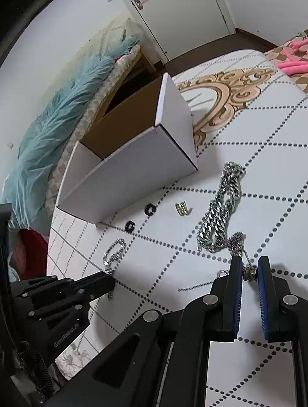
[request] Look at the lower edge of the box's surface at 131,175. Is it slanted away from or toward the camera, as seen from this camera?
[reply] Away from the camera.
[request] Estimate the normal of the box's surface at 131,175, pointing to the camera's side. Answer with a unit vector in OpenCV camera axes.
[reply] x=0.04, y=0.85, z=-0.52
